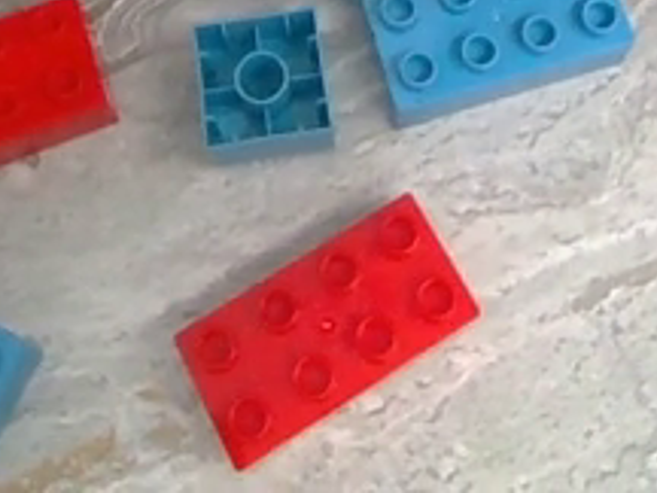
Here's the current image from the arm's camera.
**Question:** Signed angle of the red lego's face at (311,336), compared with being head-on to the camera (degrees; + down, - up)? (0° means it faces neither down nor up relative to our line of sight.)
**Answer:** -4

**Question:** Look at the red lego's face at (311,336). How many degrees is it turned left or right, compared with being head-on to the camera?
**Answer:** left by 3°

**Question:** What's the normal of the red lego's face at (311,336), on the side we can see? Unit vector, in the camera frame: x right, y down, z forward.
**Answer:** x=-0.03, y=-0.14, z=-0.99

